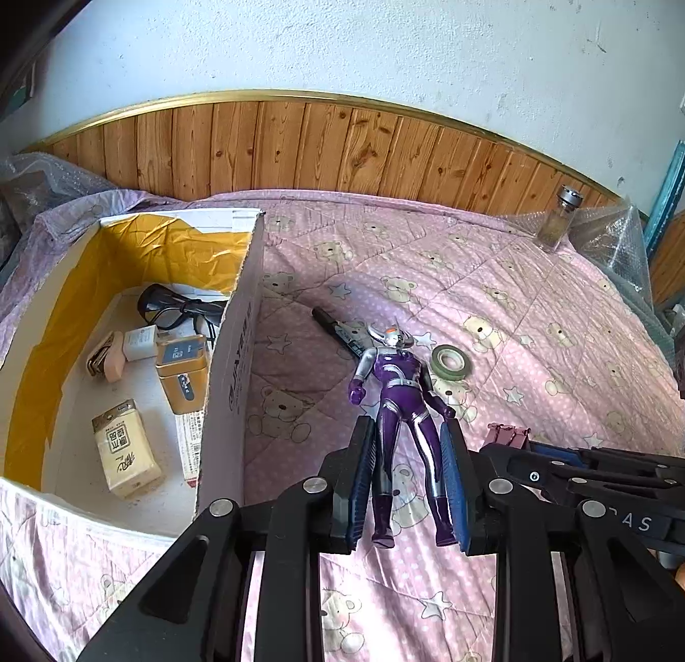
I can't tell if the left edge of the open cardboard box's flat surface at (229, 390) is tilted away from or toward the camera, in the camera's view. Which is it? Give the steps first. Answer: Normal (right, down, forward): [0.99, 0.05, 0.14]
Result: Toward.
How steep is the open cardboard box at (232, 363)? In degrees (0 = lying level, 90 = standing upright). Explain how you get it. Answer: Ends: lower (223, 516); upper (269, 215)
Axis, upper to lower (right, down, forward): [0.04, 0.78, -0.63]
Up: [0.11, -0.69, -0.71]
Result: 5 degrees.
